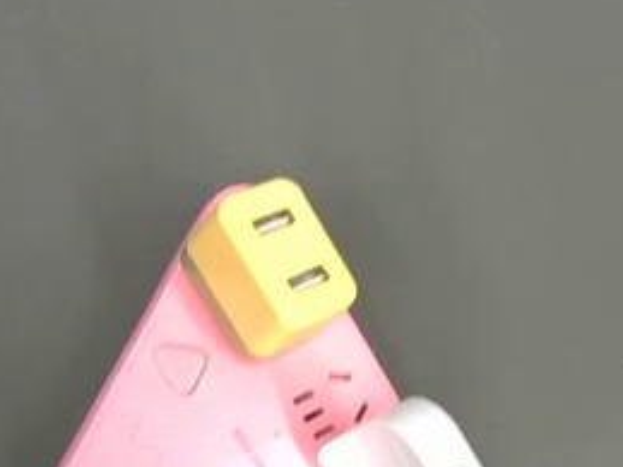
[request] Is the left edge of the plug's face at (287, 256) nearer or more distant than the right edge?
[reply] Nearer.
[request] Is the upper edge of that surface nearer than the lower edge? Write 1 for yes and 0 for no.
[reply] 0
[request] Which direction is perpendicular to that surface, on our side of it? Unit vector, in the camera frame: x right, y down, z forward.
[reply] [0.27, -0.31, -0.91]
